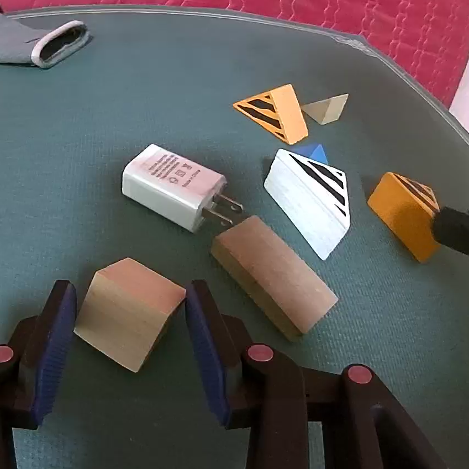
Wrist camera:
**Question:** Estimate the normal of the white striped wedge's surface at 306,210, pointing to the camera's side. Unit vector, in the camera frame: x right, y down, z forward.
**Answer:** x=-0.80, y=0.30, z=-0.52

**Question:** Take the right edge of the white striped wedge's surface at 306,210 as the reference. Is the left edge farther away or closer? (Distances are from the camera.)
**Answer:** farther away

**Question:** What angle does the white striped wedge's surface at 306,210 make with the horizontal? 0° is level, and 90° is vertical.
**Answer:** 90 degrees

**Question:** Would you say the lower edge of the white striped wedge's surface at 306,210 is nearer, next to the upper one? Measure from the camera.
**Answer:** no

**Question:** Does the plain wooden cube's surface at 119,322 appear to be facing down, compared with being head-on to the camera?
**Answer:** yes

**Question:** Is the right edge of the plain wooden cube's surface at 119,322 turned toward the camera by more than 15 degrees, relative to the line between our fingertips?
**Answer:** yes

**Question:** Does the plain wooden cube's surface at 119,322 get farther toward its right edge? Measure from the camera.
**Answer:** no

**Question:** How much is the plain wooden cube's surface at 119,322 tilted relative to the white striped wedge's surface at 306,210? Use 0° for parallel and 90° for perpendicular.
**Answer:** 48 degrees

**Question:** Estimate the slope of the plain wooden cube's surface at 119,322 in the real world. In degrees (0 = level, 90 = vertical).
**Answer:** 57 degrees

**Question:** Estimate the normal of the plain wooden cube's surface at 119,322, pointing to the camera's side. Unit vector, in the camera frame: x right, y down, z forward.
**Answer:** x=-0.12, y=0.24, z=-0.96

